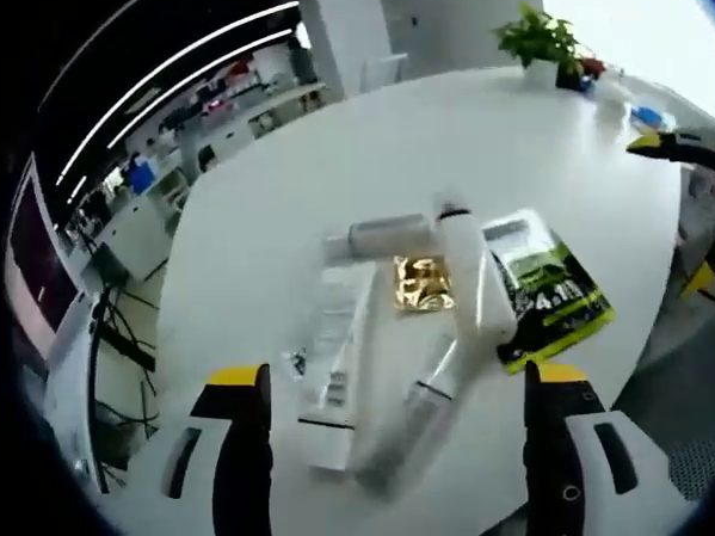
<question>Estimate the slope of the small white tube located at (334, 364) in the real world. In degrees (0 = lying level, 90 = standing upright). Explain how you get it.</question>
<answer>Ends: upper (352, 259); lower (321, 467)
Axis, lower to upper (right, down, forward): [0.12, -0.73, 0.67]
Up: [-0.30, -0.62, -0.72]
Result: 4 deg</answer>
